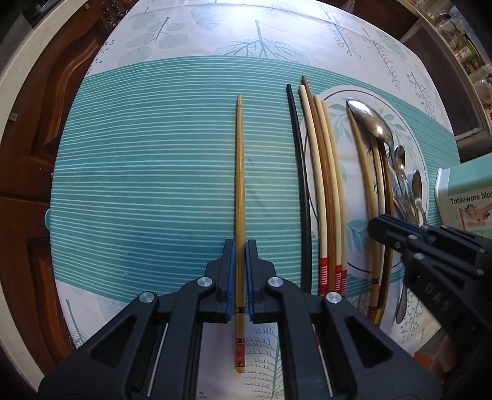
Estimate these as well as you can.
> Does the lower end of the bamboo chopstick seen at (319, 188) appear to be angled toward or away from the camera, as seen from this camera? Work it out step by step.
Ends: lower (322, 293); upper (300, 84)
Axis, upper to lower (right, down, forward): (0.06, 0.99, -0.09)
Result: Toward.
